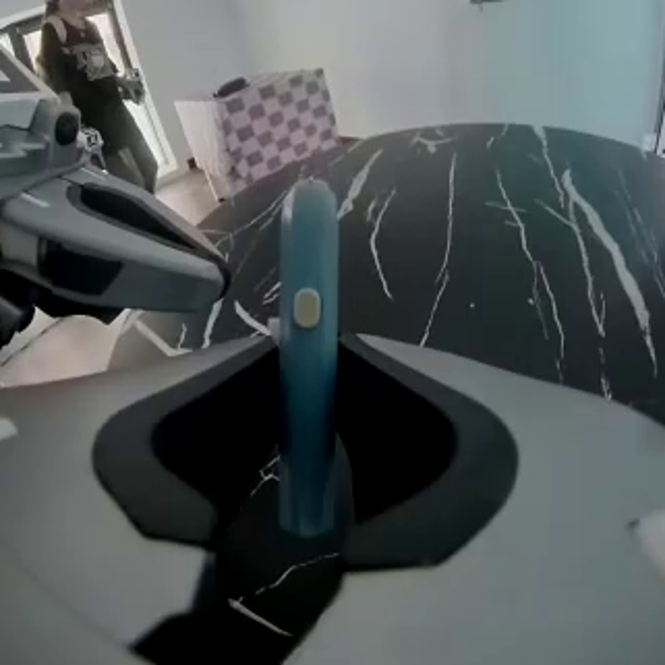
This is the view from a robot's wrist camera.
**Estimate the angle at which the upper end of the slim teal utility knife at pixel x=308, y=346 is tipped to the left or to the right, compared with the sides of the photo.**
0 deg

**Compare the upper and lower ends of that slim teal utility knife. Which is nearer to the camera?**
The upper end

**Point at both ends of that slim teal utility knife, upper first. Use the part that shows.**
x=309, y=181 and x=309, y=535

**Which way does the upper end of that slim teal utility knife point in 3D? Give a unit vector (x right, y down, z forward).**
(0.00, -0.97, -0.25)

